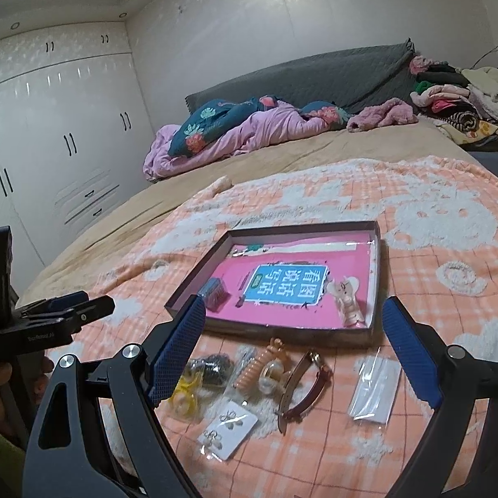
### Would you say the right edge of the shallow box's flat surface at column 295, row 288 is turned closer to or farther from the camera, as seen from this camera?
Closer.

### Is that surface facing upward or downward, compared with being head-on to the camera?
Up.

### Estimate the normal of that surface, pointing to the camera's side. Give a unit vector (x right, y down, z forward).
(-0.32, -0.81, -0.50)

